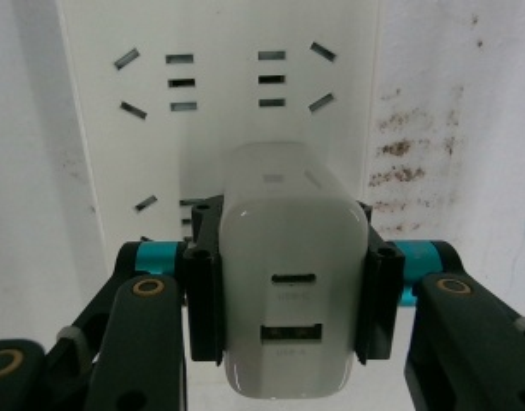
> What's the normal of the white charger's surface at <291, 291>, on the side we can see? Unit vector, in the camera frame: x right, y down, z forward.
x=0.07, y=0.32, z=-0.94
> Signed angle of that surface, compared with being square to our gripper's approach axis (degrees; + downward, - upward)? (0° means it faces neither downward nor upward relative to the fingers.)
1
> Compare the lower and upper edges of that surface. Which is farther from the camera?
lower
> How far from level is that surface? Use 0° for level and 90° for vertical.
3°
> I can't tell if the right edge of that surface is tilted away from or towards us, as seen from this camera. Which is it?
away
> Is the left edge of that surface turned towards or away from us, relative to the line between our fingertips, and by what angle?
towards by 1°
